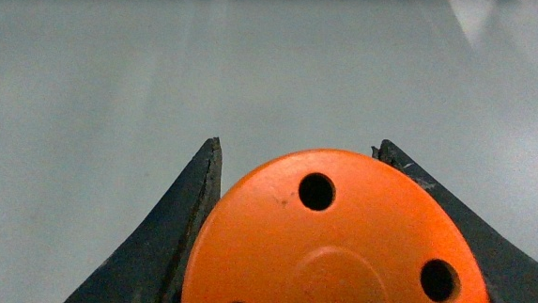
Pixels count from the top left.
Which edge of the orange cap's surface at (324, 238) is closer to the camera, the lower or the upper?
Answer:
The lower edge
